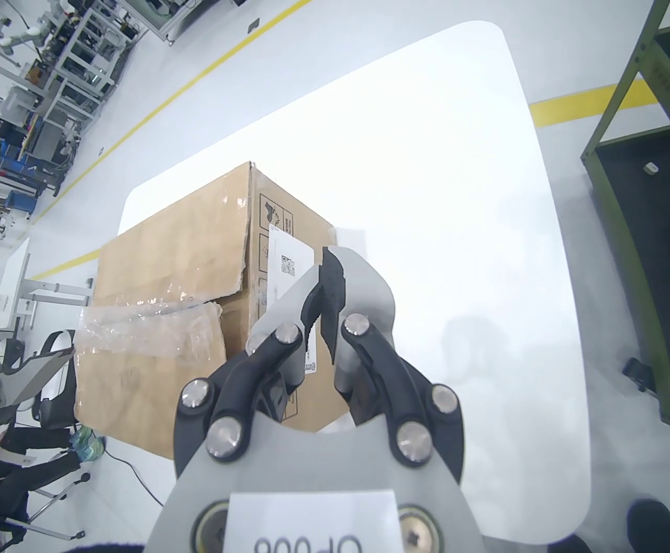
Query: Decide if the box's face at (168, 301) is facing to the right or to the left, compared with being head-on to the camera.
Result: Left.
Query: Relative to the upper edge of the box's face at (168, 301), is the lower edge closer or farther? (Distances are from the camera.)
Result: Closer.
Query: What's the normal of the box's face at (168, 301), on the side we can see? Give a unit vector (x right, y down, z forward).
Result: x=-0.48, y=-0.21, z=-0.85
